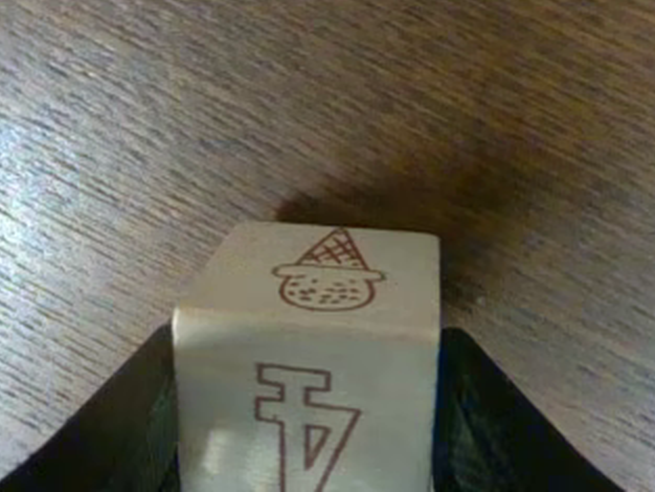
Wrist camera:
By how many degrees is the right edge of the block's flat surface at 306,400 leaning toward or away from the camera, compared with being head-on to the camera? toward by 8 deg
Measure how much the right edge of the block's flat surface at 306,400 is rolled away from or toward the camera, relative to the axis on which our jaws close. toward by 6 deg
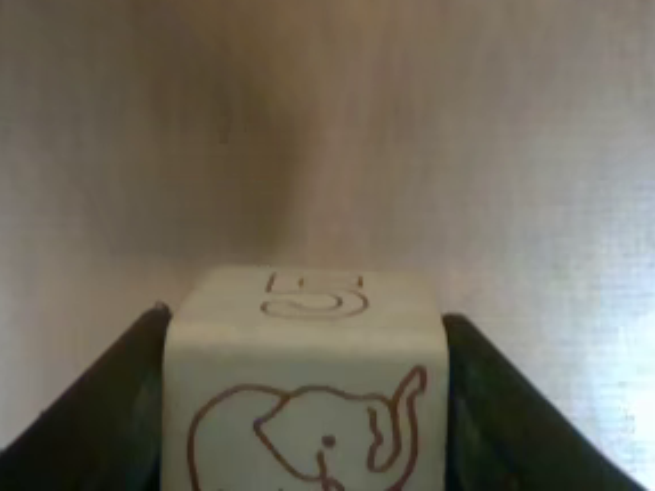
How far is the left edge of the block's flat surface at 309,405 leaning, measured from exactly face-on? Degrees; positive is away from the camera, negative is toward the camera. 1
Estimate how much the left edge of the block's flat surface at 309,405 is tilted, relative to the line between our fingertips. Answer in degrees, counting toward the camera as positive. -1
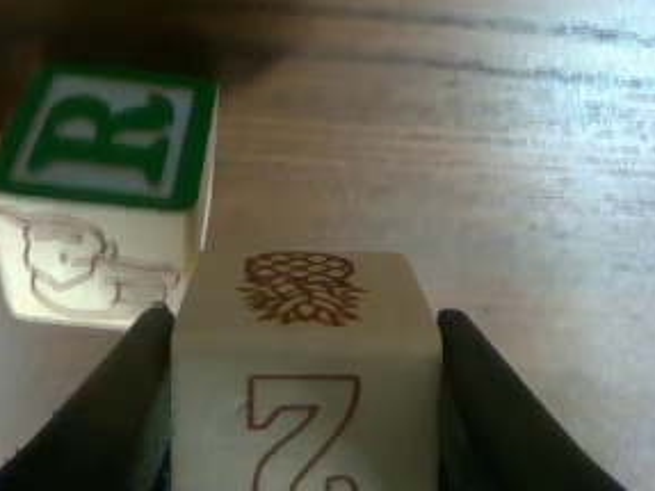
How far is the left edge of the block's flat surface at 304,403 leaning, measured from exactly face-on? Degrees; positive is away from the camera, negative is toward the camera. -1
